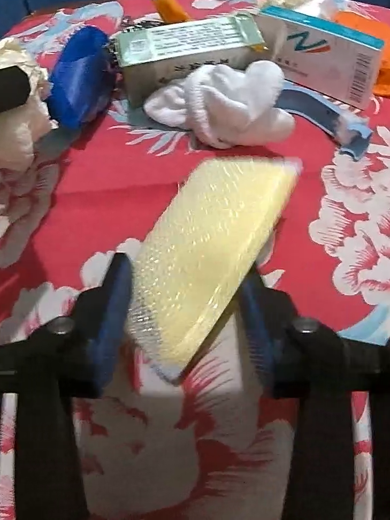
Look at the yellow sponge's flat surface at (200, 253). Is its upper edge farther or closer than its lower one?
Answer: Farther
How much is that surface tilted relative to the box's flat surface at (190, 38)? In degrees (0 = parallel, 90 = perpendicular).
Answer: 40°
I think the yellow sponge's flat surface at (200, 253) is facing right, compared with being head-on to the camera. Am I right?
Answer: Nope
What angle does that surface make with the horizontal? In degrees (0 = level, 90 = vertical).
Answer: 22°
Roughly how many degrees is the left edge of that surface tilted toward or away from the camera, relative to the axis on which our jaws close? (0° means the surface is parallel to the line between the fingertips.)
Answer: 28° away from the camera
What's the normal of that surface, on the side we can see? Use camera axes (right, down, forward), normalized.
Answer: x=-0.44, y=-0.43, z=-0.79
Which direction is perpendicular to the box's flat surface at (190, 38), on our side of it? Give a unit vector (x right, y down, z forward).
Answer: x=0.06, y=0.00, z=-1.00
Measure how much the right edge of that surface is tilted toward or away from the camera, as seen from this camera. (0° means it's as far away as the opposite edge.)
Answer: 3° away from the camera
